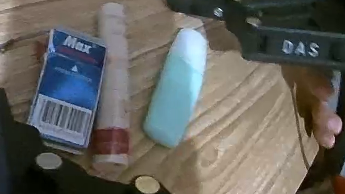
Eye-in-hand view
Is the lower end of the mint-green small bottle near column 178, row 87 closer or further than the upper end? closer
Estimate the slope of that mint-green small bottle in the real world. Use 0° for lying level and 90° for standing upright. 7 deg
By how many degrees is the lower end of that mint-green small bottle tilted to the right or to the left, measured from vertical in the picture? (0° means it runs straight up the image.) left by 17 deg
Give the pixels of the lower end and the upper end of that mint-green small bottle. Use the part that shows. column 157, row 144 and column 193, row 29
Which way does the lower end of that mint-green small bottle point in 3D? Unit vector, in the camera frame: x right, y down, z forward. (-0.27, 0.80, -0.53)
